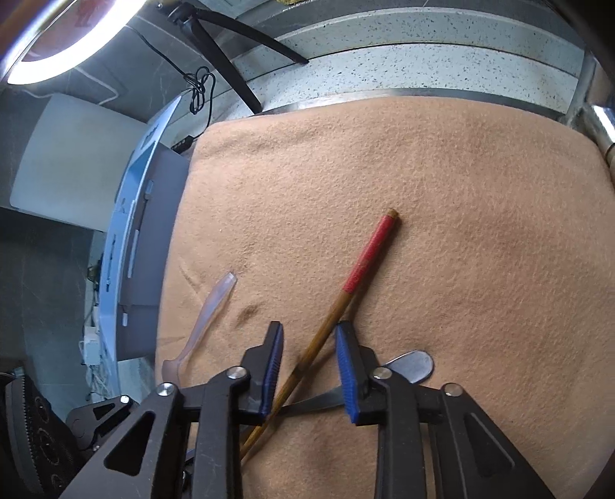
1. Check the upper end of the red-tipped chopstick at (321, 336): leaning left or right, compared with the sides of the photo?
Right.
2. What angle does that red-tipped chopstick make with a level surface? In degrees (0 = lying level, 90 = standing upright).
1°.
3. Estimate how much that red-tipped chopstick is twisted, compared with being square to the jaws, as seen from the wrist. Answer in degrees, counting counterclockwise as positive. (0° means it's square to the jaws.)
-28
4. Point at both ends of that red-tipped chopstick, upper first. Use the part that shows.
(392, 209) and (239, 456)
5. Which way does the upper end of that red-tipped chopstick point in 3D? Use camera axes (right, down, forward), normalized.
[0.48, -0.88, -0.06]
